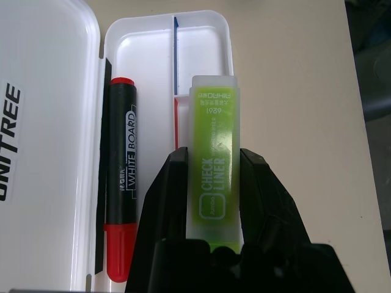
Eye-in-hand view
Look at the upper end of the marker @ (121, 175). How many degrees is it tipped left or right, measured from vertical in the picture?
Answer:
0 degrees
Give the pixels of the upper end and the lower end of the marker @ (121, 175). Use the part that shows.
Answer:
(122, 77) and (120, 282)
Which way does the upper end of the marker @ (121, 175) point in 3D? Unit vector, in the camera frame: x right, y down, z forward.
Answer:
[-0.05, -0.98, 0.20]
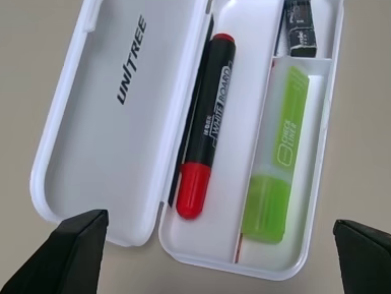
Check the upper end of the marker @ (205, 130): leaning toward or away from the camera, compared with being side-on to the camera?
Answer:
away from the camera
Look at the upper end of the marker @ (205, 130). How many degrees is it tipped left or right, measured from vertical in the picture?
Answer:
13 degrees right
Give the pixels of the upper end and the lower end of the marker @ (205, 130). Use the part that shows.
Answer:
(227, 34) and (185, 219)
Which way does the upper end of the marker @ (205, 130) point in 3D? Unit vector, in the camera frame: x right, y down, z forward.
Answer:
[0.21, -0.91, 0.35]
